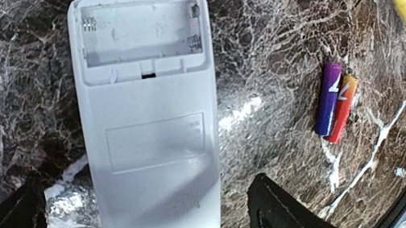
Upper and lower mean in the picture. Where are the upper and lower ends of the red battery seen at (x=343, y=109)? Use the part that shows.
(x=349, y=75) and (x=334, y=143)
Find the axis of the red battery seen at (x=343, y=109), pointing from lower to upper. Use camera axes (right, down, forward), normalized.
x=0.26, y=-0.96, z=-0.09
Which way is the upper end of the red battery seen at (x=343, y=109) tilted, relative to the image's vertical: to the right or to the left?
to the right
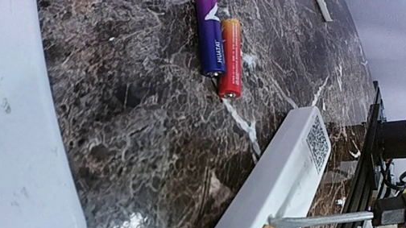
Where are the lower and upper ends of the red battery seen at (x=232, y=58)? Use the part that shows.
(x=232, y=98) and (x=232, y=19)
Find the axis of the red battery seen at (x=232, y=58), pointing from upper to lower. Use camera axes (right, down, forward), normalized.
x=-0.05, y=0.94, z=-0.33
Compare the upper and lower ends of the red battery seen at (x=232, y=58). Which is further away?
the upper end
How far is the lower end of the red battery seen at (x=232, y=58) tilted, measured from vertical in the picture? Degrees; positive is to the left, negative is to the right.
0
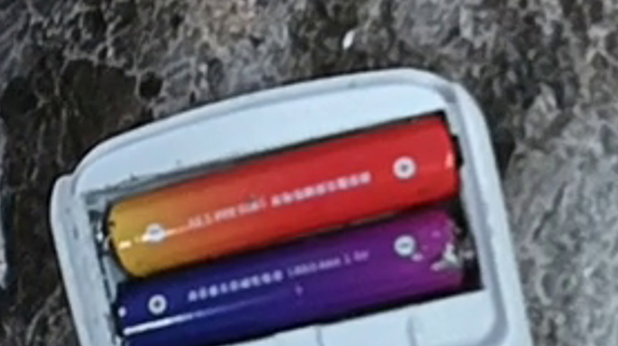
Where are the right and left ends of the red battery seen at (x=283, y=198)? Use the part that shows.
(x=456, y=155) and (x=109, y=243)
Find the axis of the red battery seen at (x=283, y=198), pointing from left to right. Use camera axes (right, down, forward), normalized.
x=0.96, y=-0.24, z=-0.13
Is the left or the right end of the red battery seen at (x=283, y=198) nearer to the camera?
the right end
